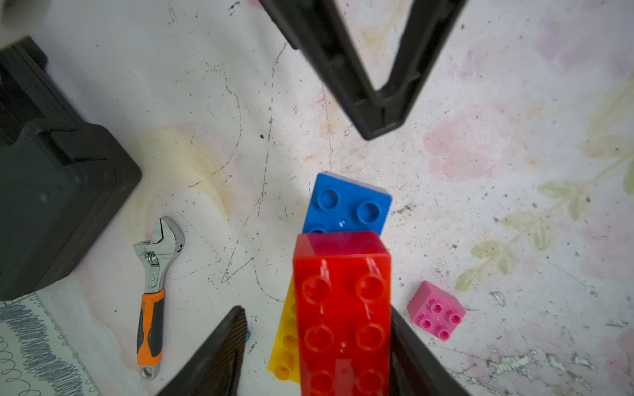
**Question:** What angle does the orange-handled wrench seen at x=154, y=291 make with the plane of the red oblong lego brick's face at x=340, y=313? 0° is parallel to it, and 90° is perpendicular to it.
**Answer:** 4 degrees

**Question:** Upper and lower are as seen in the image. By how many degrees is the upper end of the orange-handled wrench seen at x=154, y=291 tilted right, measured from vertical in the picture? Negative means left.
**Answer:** 7

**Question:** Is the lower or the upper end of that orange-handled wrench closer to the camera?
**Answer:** the upper end

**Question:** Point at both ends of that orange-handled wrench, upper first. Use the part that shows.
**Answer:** x=163, y=216 and x=143, y=382

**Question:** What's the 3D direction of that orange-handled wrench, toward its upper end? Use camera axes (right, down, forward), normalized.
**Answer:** [0.25, -0.95, -0.20]

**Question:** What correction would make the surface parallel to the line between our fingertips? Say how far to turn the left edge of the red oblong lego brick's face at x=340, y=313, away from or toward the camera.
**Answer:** turn it 3 degrees toward the camera

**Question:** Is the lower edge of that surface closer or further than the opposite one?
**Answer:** further

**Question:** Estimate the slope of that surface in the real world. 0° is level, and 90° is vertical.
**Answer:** 8 degrees

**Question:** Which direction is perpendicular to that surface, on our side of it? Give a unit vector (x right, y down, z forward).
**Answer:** [-0.04, 0.12, -0.99]

